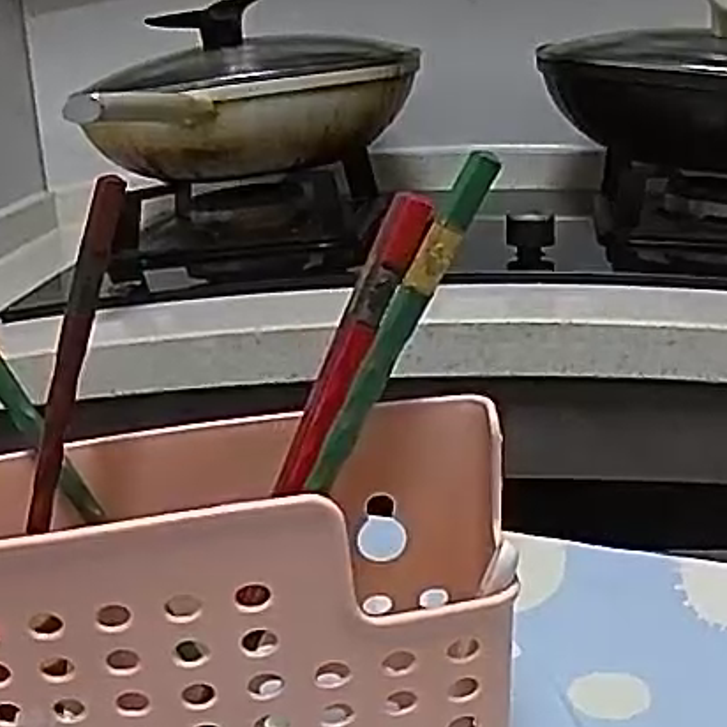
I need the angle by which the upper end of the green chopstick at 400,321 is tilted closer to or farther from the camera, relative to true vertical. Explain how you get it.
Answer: Ends: upper 489,154; lower 316,492
Axis, lower to upper (right, down, forward): [0.42, -0.88, -0.23]
Up: [-0.06, -0.95, -0.30]
Result: Farther from the camera by 4 degrees.
